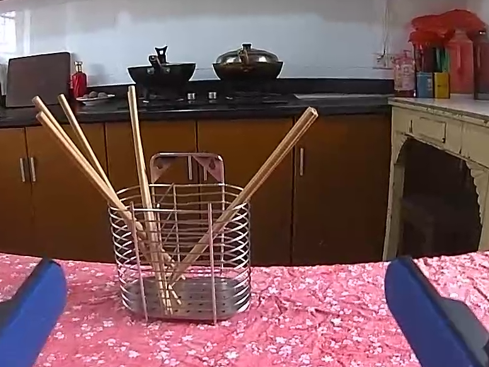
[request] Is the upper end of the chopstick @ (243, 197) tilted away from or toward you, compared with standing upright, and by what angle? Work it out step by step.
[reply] Ends: upper (315, 109); lower (168, 283)
Axis, lower to upper (right, down, forward): [0.63, -0.75, -0.19]
Up: [0.00, -0.96, -0.27]
Result: 1 deg away from me
